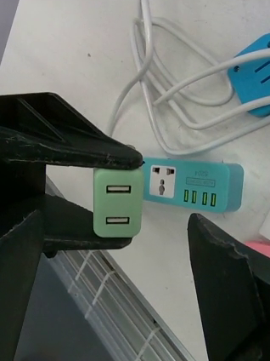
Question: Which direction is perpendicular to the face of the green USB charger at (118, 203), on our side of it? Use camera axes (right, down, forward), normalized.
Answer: [0.10, 0.38, -0.92]

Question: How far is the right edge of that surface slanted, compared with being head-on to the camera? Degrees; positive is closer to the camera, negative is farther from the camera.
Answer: -4

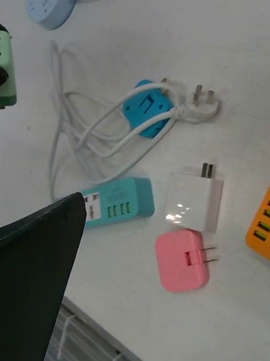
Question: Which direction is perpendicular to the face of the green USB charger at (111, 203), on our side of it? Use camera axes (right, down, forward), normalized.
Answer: [-0.66, -0.08, -0.74]

